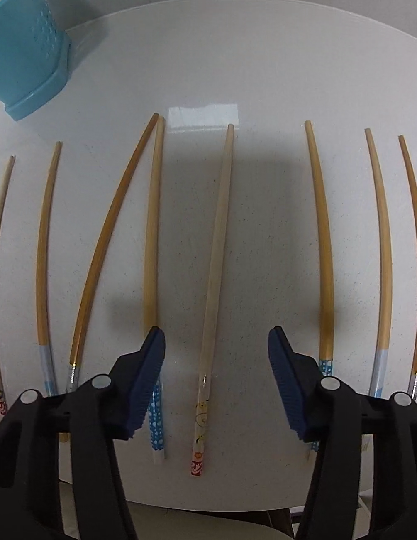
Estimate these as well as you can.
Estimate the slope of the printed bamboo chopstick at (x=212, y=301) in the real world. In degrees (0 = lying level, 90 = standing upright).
0 deg.

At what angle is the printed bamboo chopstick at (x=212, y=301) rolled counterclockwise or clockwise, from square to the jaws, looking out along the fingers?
Clockwise by 6 deg.

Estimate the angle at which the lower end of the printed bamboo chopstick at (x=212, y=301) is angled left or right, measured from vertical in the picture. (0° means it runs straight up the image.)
Left by 6 deg.

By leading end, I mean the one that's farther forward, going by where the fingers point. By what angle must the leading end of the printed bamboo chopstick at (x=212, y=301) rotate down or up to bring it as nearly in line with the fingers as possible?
Turn it down by 69 deg.

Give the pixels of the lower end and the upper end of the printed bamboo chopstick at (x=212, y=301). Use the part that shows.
(x=195, y=476) and (x=230, y=124)

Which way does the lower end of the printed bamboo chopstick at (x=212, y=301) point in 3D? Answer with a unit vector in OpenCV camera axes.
[-0.10, 0.99, -0.10]

